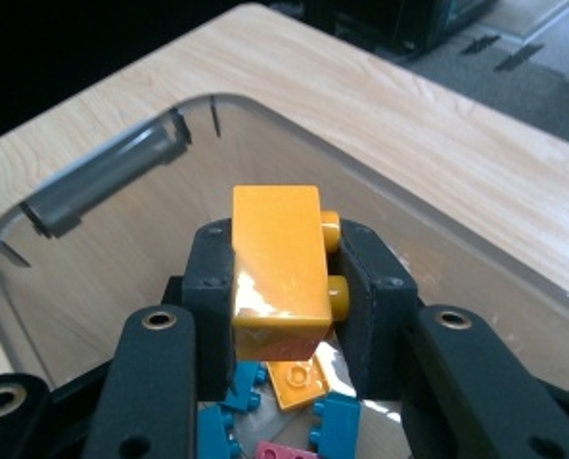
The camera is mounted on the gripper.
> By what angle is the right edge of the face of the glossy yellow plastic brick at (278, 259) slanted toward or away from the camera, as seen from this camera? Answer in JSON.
{"direction": "away", "degrees": 3}
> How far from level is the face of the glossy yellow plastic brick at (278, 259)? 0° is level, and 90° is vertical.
6 deg
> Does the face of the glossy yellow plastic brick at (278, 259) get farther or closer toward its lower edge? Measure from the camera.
closer
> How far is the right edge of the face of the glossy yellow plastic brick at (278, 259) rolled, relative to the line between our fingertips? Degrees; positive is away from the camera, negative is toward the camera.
-1
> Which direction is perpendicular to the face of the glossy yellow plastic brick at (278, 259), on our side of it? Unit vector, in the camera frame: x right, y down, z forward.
x=0.06, y=-0.56, z=-0.82
